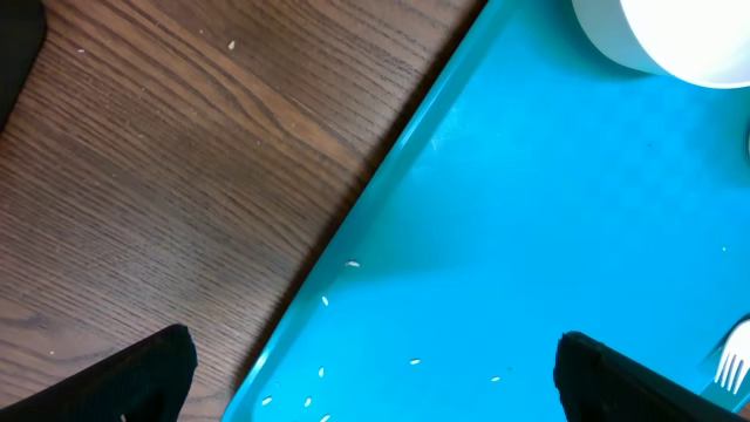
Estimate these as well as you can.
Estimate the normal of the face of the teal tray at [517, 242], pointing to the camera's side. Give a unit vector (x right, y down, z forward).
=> (0.13, 0.28, -0.95)
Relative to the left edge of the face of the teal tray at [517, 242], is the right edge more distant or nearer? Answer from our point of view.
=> more distant
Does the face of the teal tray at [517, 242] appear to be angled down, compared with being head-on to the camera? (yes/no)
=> yes
